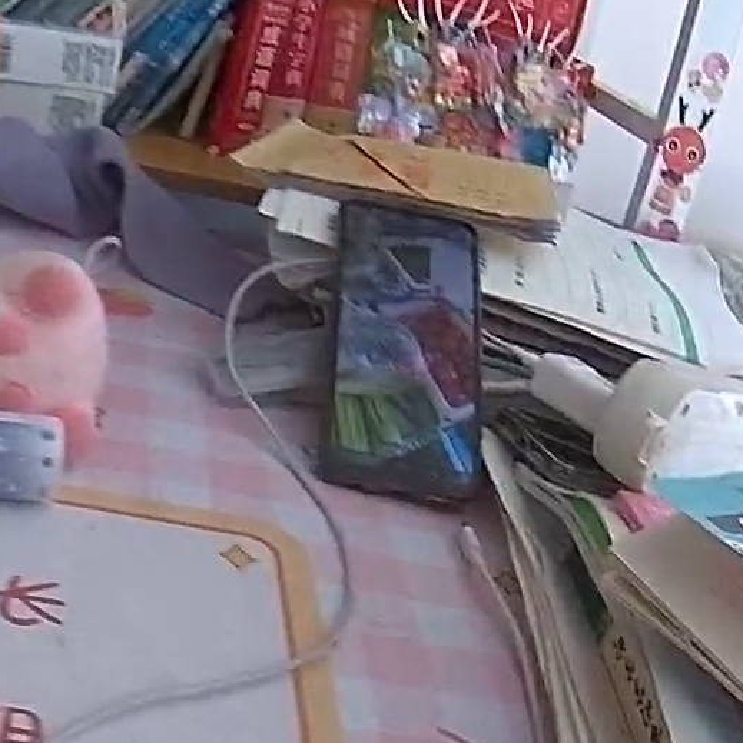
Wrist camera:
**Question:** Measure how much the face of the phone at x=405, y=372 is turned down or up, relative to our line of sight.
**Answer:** up by 32 deg

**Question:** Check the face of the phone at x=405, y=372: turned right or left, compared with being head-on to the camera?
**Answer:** right

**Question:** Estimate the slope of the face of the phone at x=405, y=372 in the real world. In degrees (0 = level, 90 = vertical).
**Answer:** 33 deg

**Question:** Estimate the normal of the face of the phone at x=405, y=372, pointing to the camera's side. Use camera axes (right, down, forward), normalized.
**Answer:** x=0.24, y=-0.51, z=-0.82

